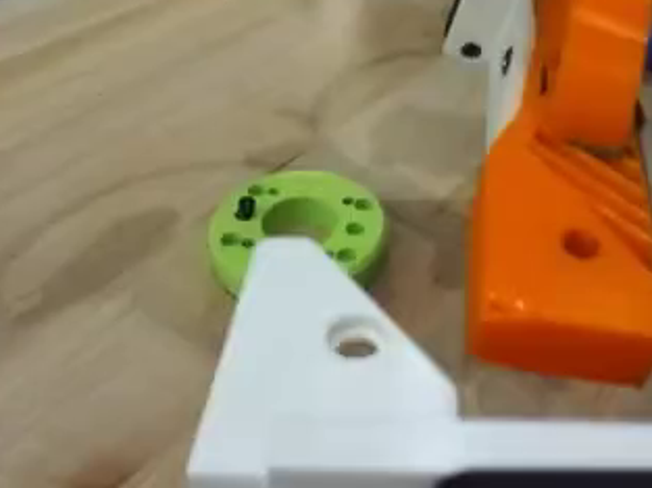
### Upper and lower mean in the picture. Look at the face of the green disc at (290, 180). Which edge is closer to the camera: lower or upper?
The lower edge.

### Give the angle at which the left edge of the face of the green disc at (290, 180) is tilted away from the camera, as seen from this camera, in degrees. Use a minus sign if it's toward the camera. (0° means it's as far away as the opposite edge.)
5

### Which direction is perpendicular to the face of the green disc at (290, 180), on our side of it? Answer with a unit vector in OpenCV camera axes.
[-0.03, -0.72, -0.69]

